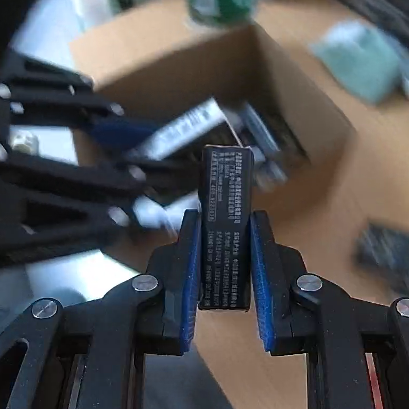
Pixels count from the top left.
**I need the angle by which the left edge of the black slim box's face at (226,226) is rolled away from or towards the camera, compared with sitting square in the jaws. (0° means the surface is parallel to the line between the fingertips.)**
0 deg

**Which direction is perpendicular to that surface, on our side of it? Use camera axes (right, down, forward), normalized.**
(-0.04, -0.03, -1.00)

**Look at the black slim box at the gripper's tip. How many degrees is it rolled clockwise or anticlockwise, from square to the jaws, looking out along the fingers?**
1 deg clockwise

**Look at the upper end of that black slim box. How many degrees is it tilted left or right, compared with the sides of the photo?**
1 deg right

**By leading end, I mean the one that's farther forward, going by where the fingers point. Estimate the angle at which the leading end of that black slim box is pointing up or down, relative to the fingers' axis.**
61 deg up

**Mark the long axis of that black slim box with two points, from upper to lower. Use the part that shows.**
(227,145) and (223,311)

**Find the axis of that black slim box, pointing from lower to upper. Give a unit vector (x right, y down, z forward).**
(0.03, -1.00, 0.04)

